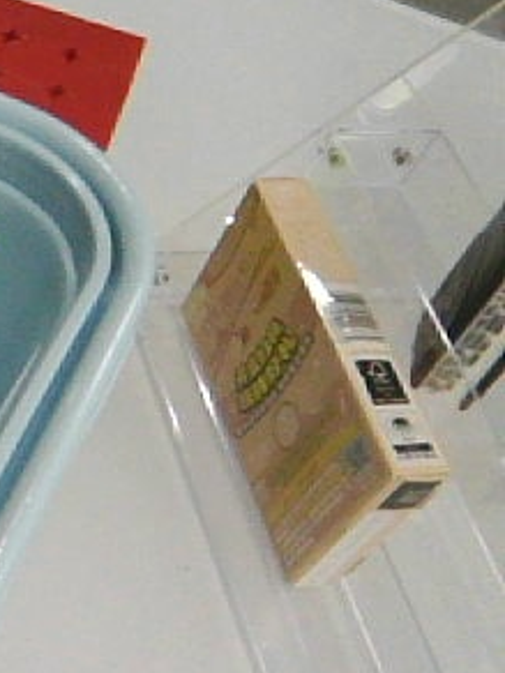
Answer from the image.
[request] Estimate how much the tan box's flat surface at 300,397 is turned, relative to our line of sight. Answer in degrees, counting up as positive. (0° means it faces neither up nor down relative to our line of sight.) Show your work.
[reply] Normal (right, down, forward): (-0.86, -0.01, -0.51)
Result: 0
